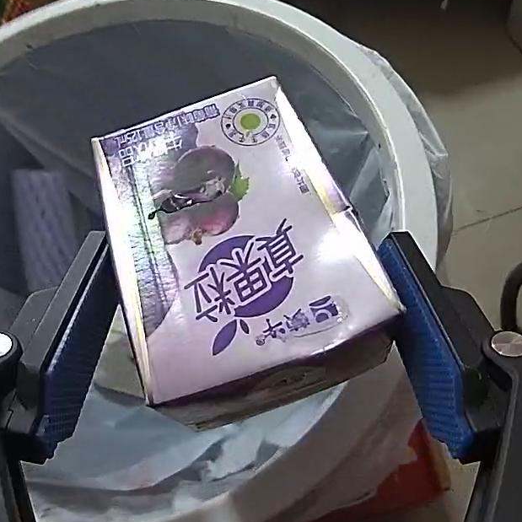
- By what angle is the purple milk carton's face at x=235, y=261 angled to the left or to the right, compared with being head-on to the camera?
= to the left by 8°
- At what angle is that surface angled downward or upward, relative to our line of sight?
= upward by 27°
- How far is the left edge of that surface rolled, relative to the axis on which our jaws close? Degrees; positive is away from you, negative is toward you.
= 7
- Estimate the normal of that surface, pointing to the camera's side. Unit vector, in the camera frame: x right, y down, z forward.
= (-0.09, -0.45, -0.89)
